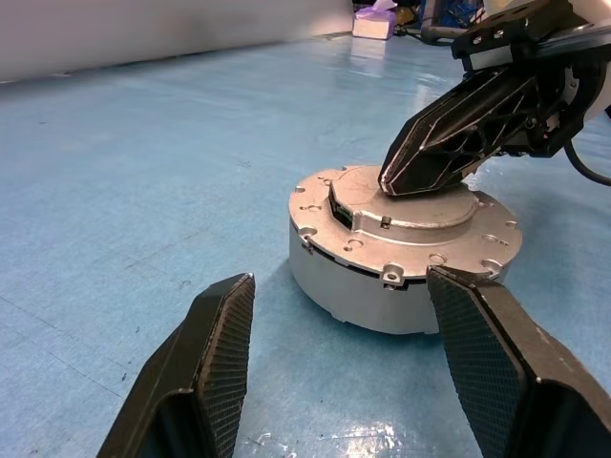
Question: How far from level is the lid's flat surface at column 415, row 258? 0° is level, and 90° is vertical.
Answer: 2 degrees.

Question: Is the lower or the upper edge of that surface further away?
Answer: Upper.

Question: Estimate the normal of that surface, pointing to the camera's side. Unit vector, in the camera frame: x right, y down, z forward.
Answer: (0.02, -0.83, -0.56)

